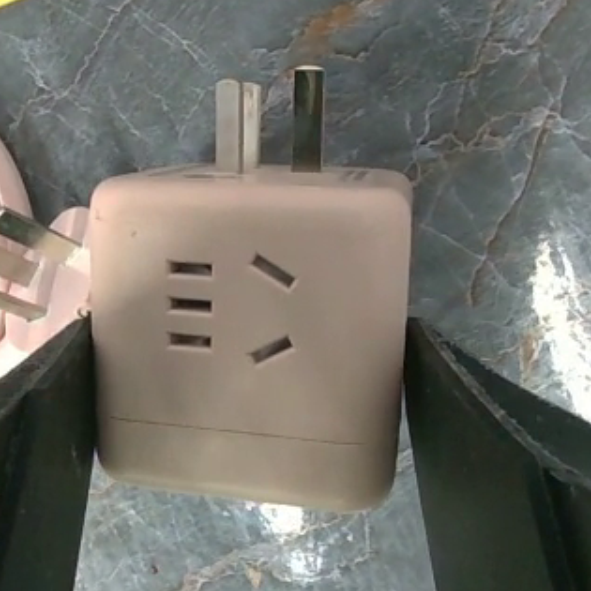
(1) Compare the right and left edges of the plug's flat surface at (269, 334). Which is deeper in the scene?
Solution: The left edge.
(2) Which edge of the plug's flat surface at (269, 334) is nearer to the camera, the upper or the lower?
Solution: The upper edge.
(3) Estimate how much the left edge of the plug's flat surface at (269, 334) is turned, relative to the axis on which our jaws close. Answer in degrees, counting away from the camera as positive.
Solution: 11
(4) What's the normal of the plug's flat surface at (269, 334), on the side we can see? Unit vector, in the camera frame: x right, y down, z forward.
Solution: [-0.14, 0.20, -0.97]
